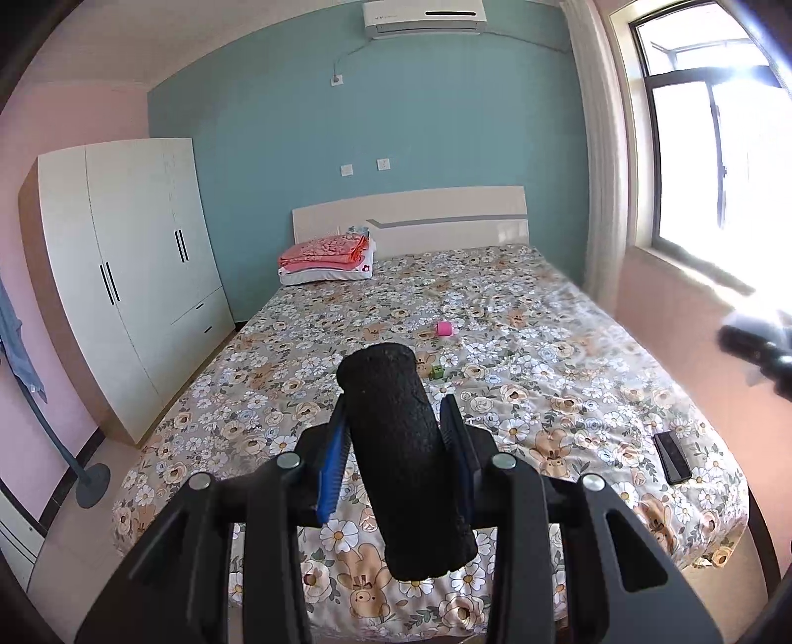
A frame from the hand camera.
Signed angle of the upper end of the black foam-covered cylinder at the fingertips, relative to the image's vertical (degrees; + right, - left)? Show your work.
Ends: upper (370, 345); lower (440, 576)
Result: -17

